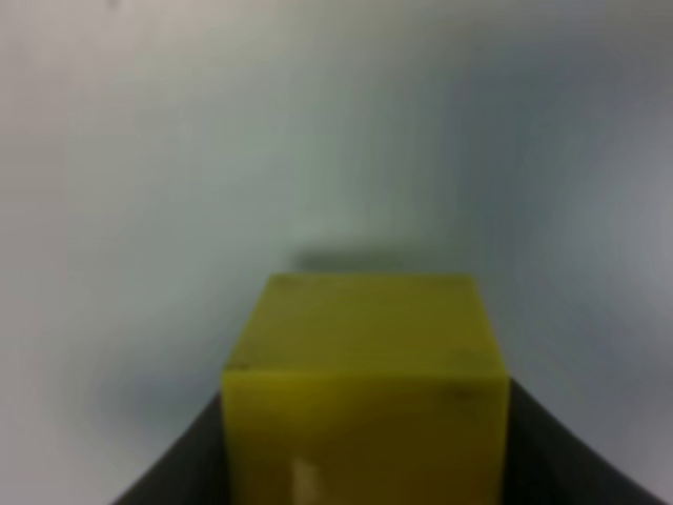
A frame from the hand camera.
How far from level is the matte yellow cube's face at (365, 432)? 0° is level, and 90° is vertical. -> 11°
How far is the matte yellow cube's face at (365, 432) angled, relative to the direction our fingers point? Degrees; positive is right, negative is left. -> -5
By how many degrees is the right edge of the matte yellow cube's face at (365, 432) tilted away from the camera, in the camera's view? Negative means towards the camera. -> -1
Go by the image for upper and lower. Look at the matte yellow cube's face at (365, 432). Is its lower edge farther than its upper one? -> yes
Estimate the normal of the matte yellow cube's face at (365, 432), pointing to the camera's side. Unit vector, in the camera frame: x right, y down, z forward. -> (-0.05, 0.24, -0.97)
